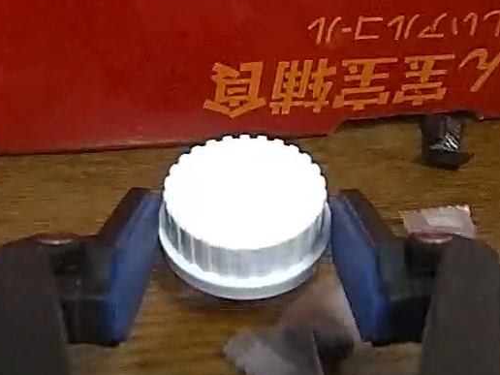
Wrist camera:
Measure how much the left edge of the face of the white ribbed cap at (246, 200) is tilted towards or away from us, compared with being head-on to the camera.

Away by 4 degrees

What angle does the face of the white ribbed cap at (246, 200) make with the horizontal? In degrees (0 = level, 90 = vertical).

9 degrees

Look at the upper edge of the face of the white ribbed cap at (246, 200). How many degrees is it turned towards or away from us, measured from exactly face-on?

Away by 44 degrees

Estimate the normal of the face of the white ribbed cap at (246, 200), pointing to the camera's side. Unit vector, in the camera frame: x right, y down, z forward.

(-0.04, -0.71, -0.71)

